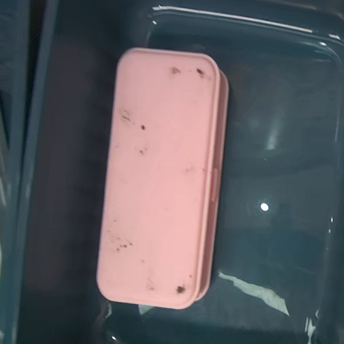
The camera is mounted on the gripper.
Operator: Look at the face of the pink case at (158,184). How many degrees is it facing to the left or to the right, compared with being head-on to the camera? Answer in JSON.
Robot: {"direction": "left", "degrees": 26}
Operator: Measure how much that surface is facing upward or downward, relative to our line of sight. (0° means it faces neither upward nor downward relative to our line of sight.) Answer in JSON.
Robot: {"direction": "up", "degrees": 4}
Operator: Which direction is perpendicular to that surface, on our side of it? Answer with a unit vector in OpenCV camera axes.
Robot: (-0.41, -0.10, -0.91)
